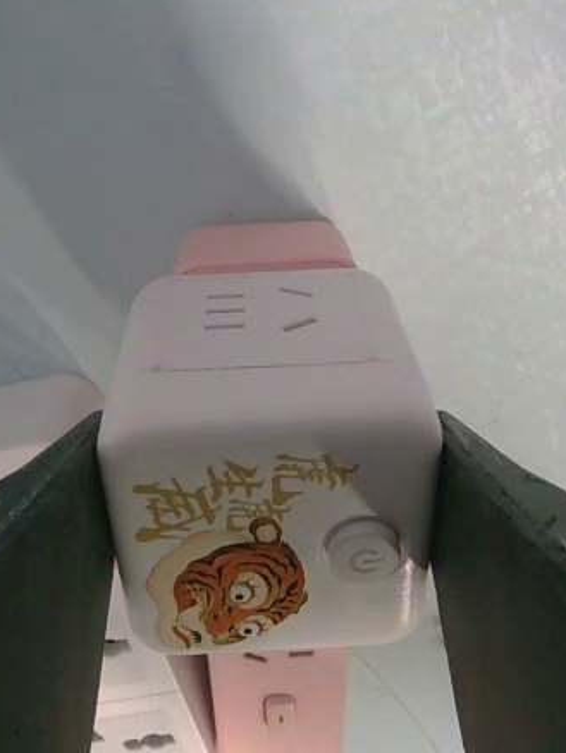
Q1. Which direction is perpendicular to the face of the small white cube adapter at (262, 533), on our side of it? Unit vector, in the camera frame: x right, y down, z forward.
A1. [0.04, 0.48, -0.88]

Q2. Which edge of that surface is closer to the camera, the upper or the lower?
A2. Upper

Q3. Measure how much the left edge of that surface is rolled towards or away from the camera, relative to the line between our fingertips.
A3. 2 degrees towards

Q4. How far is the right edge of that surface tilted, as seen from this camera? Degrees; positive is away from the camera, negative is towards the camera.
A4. 2

